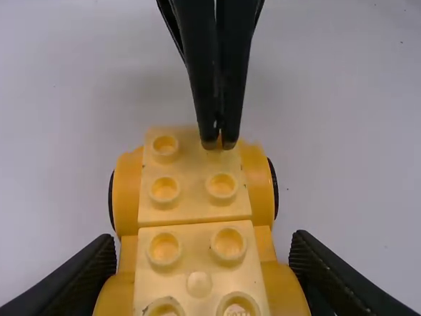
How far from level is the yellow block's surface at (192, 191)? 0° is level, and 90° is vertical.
4°

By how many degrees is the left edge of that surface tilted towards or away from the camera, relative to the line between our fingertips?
0°

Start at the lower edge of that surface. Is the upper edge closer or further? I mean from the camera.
Further

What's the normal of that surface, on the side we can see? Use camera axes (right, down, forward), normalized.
[0.02, -0.57, -0.82]

